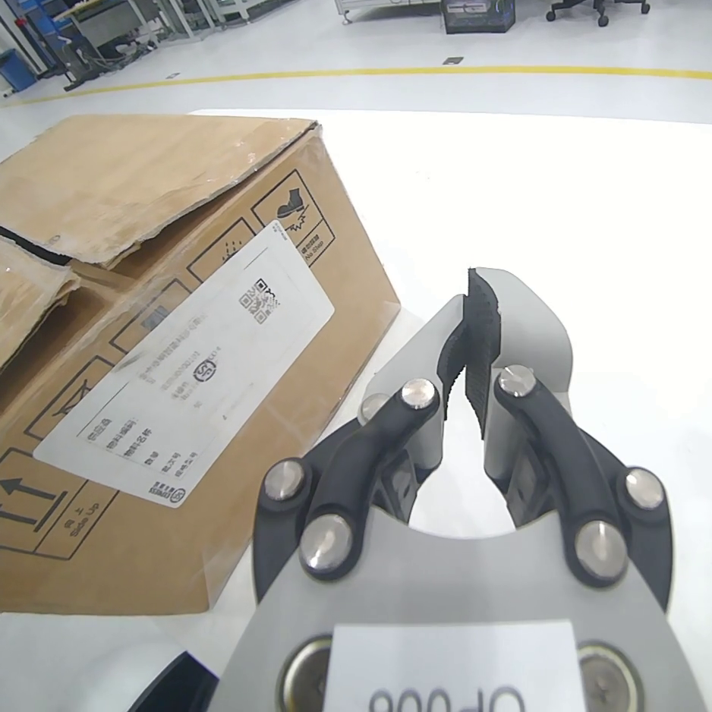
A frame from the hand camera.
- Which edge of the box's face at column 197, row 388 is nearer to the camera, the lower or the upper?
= The upper edge.
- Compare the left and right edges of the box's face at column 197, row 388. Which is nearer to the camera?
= The left edge.
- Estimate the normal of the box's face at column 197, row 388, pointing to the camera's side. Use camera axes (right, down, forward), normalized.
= x=0.76, y=0.31, z=-0.57
